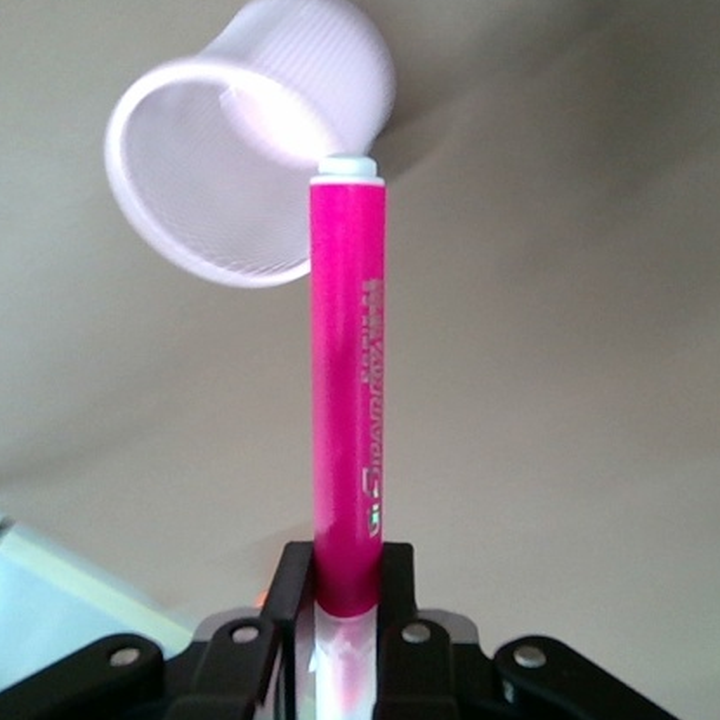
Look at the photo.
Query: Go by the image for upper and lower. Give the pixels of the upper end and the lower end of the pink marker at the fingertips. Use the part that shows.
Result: column 346, row 156 and column 348, row 616
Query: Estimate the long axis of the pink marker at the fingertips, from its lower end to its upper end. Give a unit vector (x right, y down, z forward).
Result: (0.00, -0.95, -0.30)
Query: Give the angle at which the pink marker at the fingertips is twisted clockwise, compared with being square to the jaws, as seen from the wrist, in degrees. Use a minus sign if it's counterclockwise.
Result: 2
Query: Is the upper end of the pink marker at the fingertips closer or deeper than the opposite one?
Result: closer
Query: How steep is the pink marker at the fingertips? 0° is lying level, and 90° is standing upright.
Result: 27 deg
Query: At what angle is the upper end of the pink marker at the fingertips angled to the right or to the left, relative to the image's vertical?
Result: 0 deg
